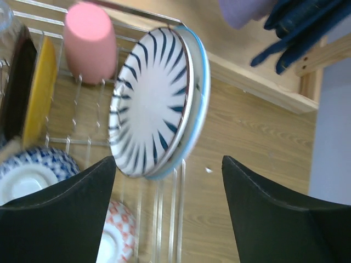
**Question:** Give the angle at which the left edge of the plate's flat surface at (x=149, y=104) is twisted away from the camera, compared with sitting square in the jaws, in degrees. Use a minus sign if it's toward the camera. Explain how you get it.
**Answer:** Normal (right, down, forward): x=-0.75, y=-0.20, z=-0.63
Line between the fingertips: x=1.00, y=-0.01, z=-0.01
Result: 48

